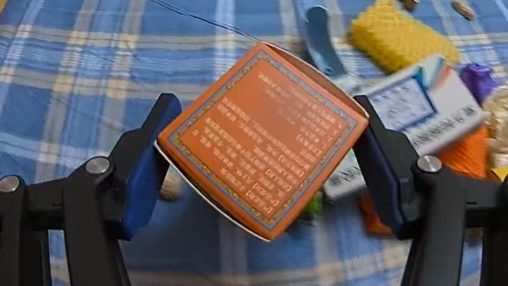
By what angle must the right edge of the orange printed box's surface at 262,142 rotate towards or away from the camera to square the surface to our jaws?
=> turn it towards the camera by 4 degrees
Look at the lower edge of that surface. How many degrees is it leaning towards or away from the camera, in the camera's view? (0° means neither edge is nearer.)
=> towards the camera by 13 degrees
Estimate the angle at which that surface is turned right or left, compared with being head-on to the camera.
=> right by 4 degrees
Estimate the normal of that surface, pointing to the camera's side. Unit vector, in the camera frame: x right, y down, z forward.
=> (0.05, -0.23, -0.97)
